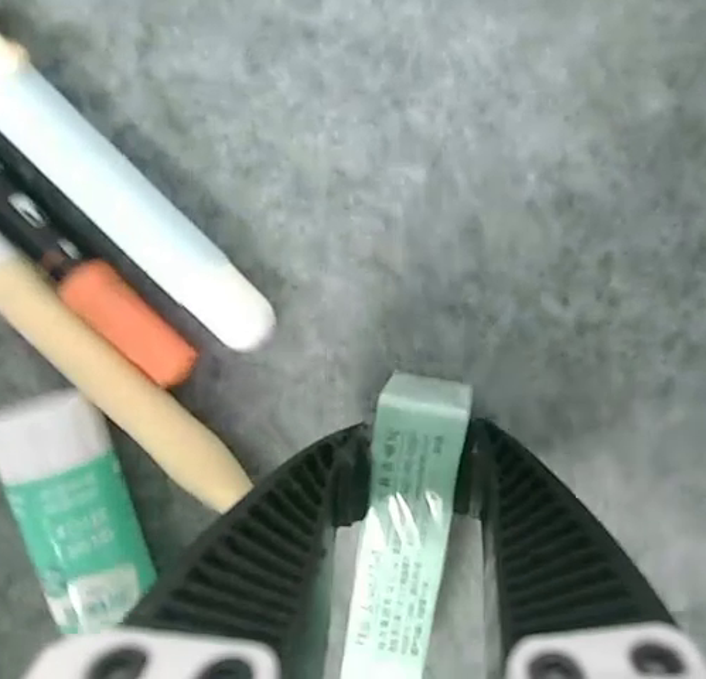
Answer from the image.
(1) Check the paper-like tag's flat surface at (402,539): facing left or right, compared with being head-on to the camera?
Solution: left
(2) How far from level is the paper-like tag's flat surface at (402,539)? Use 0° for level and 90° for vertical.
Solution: 4°
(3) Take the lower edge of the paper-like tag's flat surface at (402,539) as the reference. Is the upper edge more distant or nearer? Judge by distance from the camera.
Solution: nearer
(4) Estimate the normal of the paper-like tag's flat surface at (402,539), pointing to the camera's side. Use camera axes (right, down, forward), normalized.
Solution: x=-0.20, y=0.22, z=-0.95
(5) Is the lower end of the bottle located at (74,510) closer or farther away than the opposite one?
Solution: farther away
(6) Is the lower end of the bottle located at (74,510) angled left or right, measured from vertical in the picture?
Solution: right
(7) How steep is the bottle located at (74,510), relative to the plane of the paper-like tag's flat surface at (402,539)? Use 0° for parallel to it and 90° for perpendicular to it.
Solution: 4°
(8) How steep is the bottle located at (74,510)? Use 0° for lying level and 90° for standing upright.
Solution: 1°
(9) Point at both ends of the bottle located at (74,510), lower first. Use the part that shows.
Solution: (109,626) and (40,396)
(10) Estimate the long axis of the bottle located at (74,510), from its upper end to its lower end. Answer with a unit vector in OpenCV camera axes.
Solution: x=0.22, y=0.97, z=0.10
